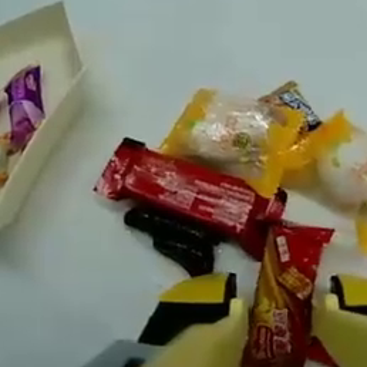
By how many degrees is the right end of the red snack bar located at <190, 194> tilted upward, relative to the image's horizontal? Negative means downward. -22
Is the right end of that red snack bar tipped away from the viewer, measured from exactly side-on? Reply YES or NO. NO
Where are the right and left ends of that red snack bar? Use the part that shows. <279, 226> and <104, 155>
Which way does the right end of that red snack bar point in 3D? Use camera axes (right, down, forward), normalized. (0.87, 0.34, -0.36)
